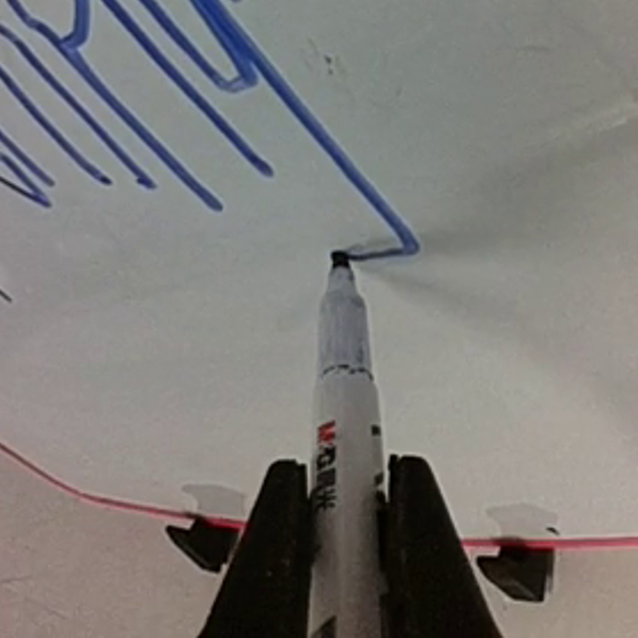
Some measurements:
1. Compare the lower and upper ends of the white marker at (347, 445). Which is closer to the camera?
lower
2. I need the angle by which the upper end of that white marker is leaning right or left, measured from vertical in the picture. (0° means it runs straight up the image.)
0 degrees
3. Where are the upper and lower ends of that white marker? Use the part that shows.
(349, 253) and (345, 637)
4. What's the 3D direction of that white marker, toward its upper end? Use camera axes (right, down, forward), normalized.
(0.04, -0.52, 0.85)
